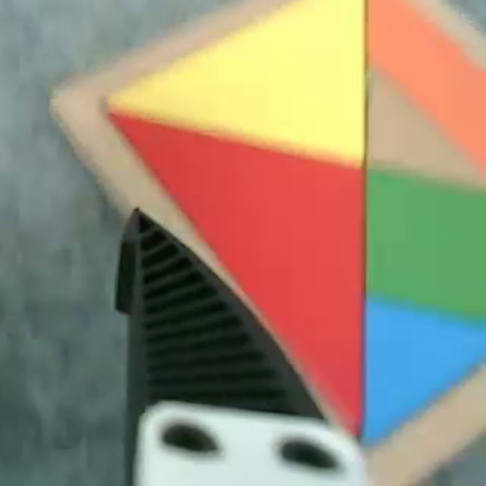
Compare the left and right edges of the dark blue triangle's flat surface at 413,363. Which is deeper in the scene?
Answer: right
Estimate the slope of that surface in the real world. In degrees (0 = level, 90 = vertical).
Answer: 1°
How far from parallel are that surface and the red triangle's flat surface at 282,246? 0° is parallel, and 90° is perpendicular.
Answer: 1°
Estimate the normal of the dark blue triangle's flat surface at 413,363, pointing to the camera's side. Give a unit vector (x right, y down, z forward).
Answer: [0.35, -0.22, -0.91]
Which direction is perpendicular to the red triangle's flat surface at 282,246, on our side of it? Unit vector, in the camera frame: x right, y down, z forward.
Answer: [0.33, -0.22, -0.92]
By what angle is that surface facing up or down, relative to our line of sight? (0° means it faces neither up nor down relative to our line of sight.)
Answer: up by 14°
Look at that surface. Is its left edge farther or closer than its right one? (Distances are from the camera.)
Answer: closer
